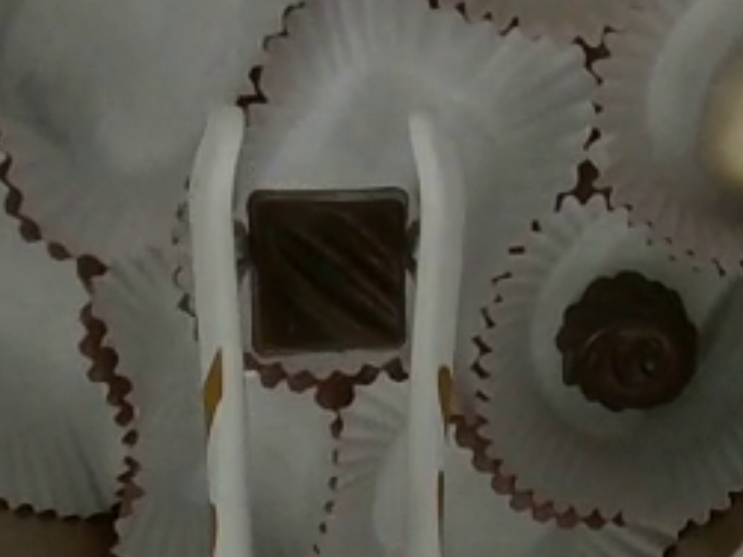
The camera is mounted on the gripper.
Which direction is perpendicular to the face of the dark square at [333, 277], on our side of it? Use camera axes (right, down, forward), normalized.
[0.05, 0.34, -0.94]
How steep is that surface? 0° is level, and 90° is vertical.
10 degrees
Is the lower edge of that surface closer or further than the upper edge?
further
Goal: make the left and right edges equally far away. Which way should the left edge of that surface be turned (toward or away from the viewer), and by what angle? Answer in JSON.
{"turn": "away", "degrees": 1}
